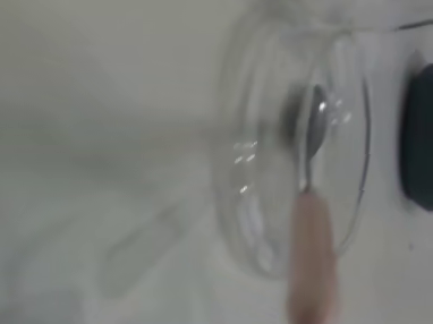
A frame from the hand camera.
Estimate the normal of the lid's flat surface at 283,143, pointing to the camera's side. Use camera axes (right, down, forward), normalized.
x=0.89, y=0.01, z=-0.45
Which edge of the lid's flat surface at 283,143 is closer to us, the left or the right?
the left edge
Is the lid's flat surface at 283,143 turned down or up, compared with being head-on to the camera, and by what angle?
1 degree down
